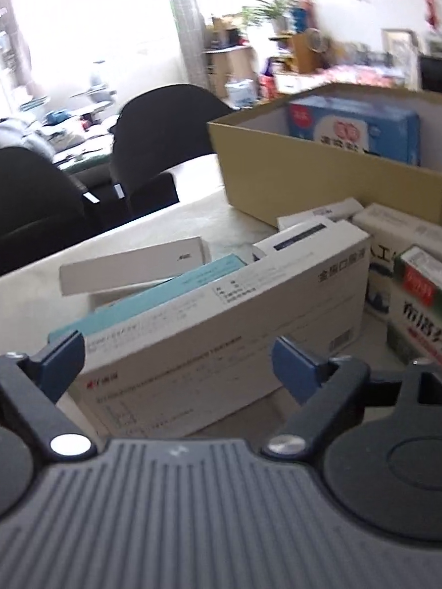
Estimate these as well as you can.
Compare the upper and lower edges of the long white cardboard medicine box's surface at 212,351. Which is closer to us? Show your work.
Normal (right, down, forward): [0.45, 0.53, -0.72]
Result: Upper

